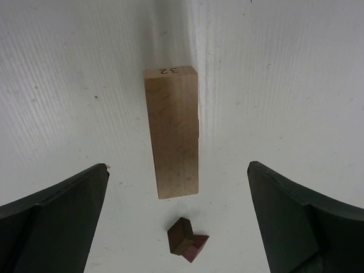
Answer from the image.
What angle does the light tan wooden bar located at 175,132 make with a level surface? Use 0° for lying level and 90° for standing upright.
1°
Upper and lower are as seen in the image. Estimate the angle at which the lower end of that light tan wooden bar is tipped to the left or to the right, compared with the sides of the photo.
Right by 2°
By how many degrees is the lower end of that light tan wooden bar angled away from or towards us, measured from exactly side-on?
Away by 33°
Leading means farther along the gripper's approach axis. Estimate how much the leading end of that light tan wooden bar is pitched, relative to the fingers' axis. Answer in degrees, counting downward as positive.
-71
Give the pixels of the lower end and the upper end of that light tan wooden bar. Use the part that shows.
177,198 and 174,66
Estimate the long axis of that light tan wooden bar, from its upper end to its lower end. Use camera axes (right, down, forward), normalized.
(0.01, 0.85, 0.52)
